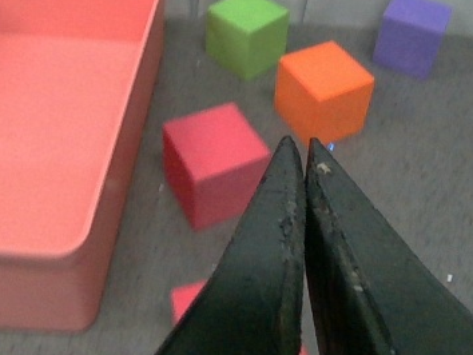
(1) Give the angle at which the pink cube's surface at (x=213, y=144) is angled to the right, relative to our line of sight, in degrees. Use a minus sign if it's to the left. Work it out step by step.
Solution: Normal (right, down, forward): (0.05, -0.67, -0.74)
Result: 2
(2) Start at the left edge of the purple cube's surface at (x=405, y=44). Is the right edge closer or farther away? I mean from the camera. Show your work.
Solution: Normal (right, down, forward): (-0.50, 0.64, -0.59)
Result: closer
